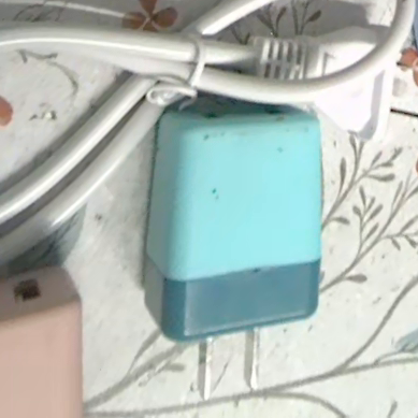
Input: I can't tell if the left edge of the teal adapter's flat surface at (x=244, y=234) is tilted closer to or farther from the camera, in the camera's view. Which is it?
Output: Closer.
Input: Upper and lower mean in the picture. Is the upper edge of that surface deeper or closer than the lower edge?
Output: Closer.
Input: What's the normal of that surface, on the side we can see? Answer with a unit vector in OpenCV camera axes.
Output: (0.31, 0.25, -0.92)
